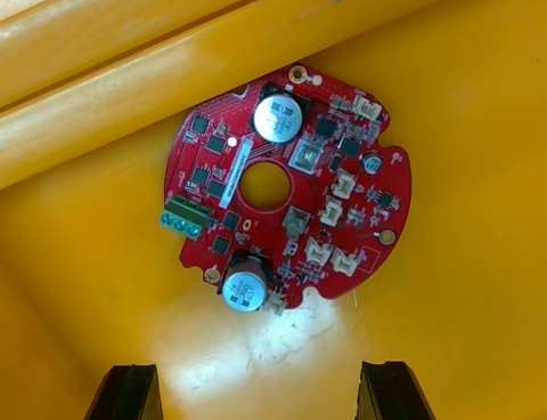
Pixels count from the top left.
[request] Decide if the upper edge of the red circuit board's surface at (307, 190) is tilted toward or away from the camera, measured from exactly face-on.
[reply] Toward
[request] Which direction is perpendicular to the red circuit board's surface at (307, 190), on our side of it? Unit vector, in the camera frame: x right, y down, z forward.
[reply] x=-0.01, y=0.39, z=-0.92
